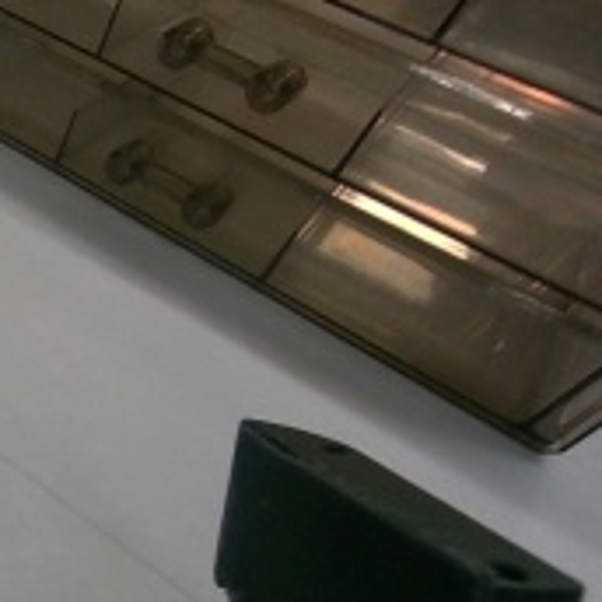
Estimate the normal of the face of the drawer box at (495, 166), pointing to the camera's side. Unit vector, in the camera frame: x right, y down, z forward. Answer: (-0.25, 0.40, -0.88)
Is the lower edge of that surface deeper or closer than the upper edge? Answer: deeper
